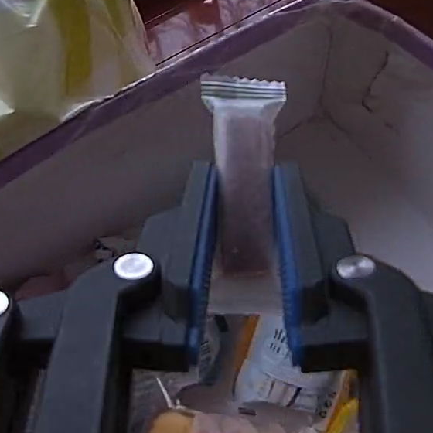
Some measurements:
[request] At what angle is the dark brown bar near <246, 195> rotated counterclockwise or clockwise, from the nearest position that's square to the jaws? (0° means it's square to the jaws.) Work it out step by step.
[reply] Ends: upper <244, 73>; lower <247, 316>
Axis, lower to upper (right, down, forward): (0.00, -1.00, -0.03)
Fingers: (0.05, -0.56, 0.83)
Result: Counterclockwise by 1°
